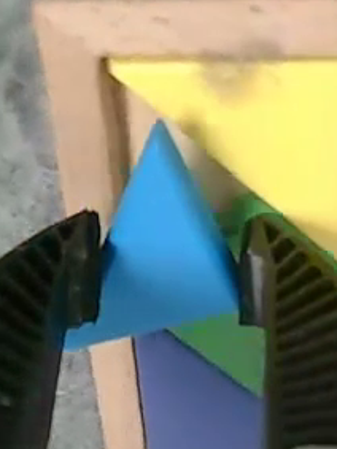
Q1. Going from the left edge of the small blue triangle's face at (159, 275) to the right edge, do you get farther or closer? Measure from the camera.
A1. closer

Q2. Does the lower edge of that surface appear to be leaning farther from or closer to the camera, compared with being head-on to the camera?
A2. farther from the camera

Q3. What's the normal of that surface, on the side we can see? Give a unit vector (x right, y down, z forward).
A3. (-0.20, 0.41, -0.89)

